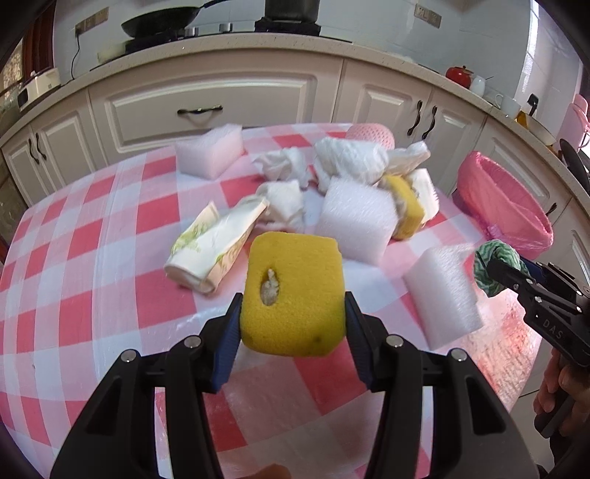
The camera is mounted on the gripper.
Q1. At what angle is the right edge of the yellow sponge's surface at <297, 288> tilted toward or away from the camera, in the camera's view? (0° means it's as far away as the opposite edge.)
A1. 4° away

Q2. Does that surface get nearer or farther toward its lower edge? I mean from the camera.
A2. nearer

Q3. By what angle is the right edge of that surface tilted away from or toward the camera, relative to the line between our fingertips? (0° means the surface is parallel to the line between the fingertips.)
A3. 2° away

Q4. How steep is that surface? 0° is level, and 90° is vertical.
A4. 8°

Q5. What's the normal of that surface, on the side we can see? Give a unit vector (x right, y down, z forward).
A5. (0.06, -0.53, -0.85)

